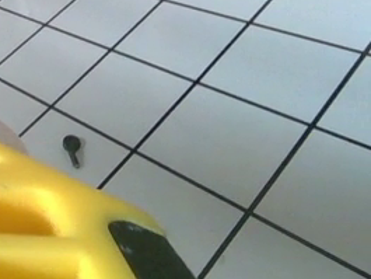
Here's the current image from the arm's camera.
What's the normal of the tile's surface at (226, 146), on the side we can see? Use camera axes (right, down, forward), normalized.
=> [-0.09, -0.66, -0.75]
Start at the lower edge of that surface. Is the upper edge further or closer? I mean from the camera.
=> Further.
